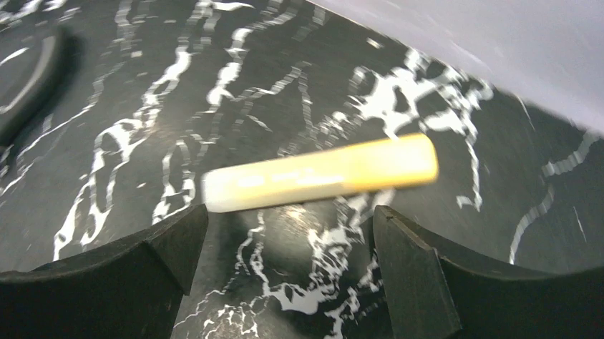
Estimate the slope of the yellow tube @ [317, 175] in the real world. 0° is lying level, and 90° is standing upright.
3 degrees

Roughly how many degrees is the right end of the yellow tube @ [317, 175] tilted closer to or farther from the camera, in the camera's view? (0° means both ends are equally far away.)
6 degrees closer

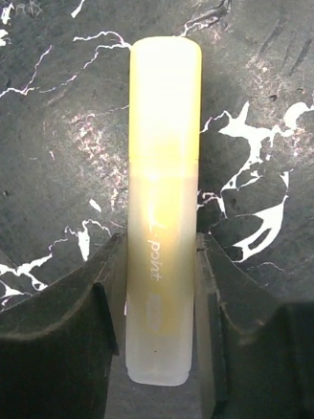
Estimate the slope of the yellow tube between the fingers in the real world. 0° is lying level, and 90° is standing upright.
1 degree

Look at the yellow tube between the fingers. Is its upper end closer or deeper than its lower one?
closer

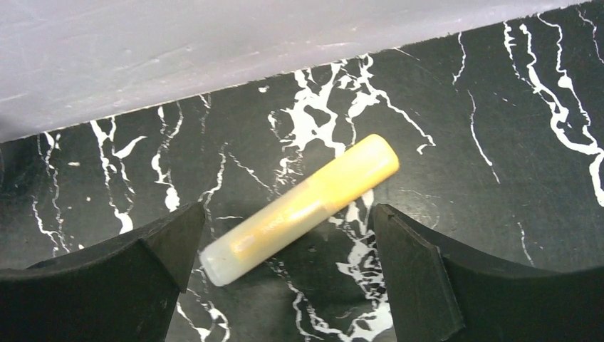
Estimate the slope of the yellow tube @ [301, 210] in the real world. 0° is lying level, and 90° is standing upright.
1 degree

